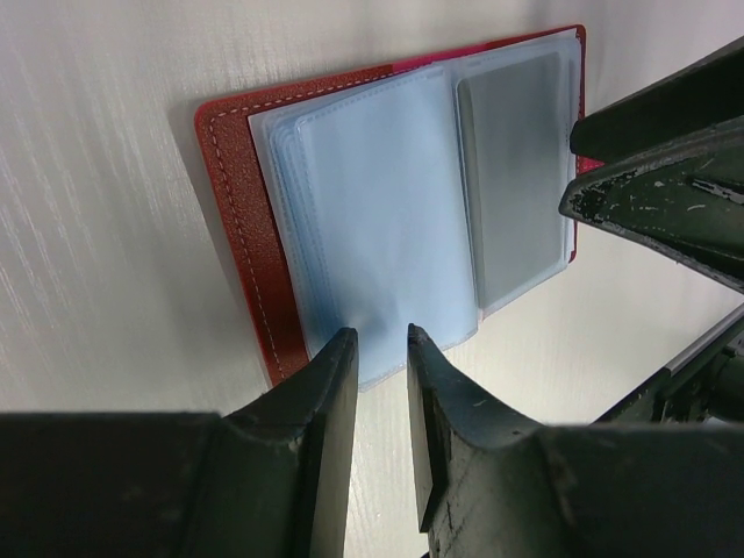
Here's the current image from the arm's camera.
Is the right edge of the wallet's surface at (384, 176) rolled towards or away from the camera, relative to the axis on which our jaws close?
Away
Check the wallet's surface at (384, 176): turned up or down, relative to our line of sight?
Down
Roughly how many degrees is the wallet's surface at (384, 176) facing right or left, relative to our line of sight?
Right by 37 deg
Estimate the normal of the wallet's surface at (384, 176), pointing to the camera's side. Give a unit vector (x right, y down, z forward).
[0.58, 0.29, -0.76]
